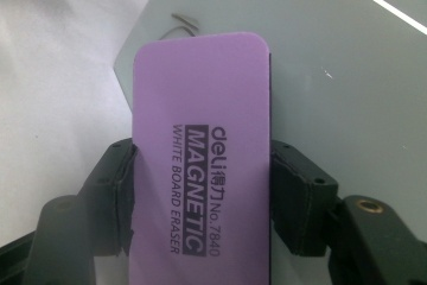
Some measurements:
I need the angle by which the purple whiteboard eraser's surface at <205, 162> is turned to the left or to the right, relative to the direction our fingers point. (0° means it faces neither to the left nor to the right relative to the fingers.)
15 degrees left.

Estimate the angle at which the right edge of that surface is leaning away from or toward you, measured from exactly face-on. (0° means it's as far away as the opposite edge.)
7 degrees toward.

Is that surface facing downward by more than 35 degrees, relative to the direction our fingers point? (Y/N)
N

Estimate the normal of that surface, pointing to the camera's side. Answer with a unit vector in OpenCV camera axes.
[-0.09, -0.10, -0.99]

